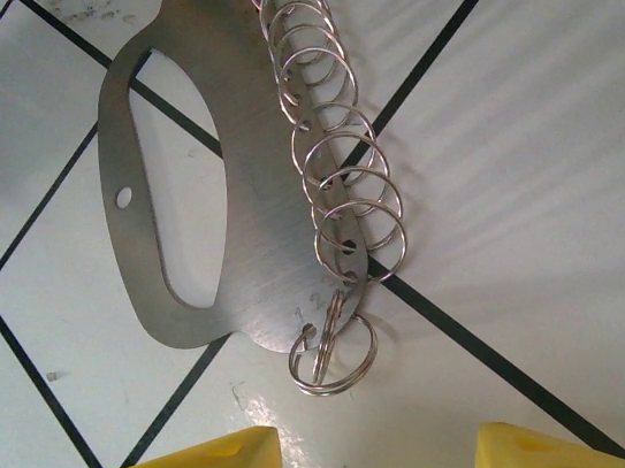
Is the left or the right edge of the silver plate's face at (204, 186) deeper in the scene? Left
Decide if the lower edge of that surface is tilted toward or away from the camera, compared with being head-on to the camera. Toward
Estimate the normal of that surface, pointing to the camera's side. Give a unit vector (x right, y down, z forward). (-0.45, -0.28, -0.85)
